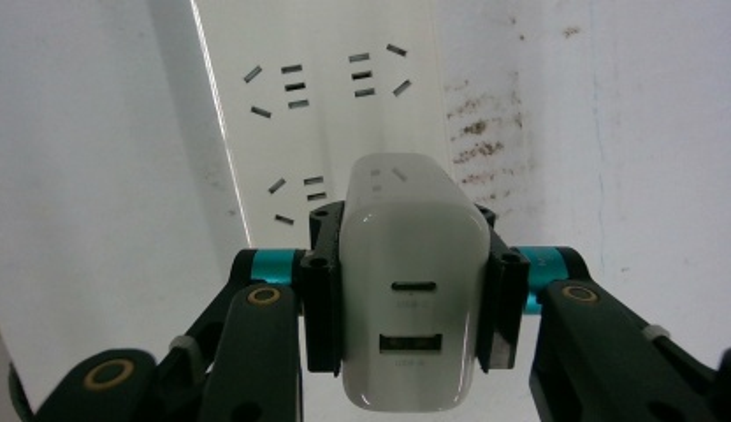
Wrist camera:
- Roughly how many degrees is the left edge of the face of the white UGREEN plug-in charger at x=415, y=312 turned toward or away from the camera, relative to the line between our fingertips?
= toward the camera by 2°
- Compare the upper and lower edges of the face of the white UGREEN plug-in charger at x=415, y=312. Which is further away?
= the lower edge
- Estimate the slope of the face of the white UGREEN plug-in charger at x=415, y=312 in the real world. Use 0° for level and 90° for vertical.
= 5°
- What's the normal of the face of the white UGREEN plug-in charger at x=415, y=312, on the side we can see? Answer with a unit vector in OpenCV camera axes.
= x=0.05, y=0.28, z=-0.96
